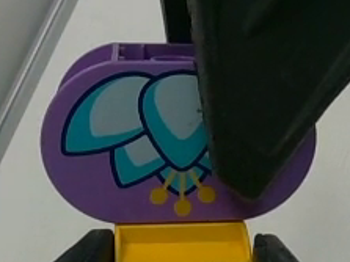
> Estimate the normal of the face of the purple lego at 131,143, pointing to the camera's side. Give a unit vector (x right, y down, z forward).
[0.06, 0.28, -0.96]
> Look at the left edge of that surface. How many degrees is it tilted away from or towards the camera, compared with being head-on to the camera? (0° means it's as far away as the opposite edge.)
0°.
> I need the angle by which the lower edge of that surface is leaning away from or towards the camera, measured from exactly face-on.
Away by 18°.
